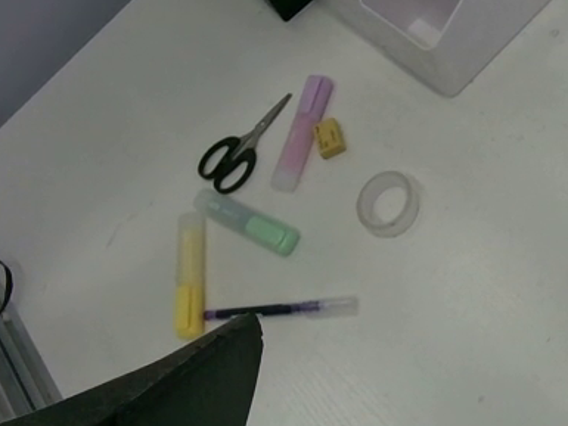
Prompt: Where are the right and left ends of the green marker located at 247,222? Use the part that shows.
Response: 296,245 and 196,197

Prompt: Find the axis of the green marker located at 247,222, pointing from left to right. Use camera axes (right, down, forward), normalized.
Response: x=0.68, y=0.31, z=-0.66

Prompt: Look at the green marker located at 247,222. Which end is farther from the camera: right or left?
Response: left

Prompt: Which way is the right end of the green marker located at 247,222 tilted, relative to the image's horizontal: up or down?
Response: down

